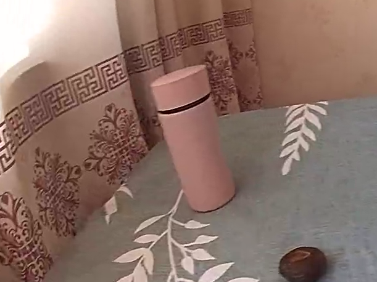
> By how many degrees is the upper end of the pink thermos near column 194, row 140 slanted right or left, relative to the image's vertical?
left by 12°
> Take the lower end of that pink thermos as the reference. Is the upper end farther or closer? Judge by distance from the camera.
closer
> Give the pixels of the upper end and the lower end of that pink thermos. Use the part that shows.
column 181, row 68 and column 211, row 211
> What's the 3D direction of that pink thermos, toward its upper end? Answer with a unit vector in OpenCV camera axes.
[-0.23, -0.90, -0.36]
